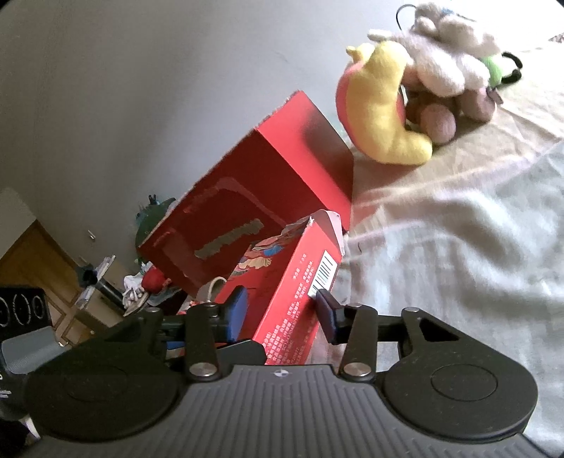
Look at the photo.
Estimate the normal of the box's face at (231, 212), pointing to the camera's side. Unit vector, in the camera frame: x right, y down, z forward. x=-0.25, y=0.61, z=-0.75
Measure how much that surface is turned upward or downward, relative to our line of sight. Down by 38°
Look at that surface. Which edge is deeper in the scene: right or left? Left
